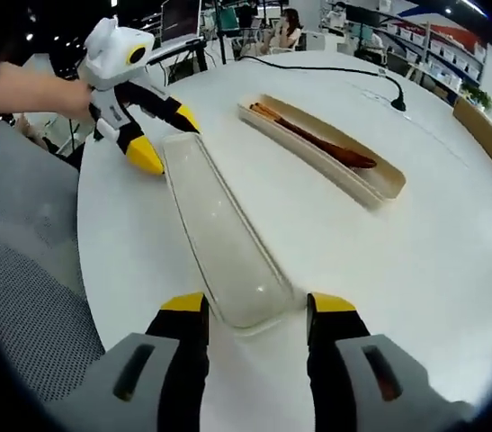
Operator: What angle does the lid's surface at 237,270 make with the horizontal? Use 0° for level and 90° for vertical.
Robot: 4 degrees
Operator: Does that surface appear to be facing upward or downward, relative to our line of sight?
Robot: up
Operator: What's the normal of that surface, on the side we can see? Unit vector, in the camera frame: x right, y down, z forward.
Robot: x=-0.06, y=-0.56, z=-0.82
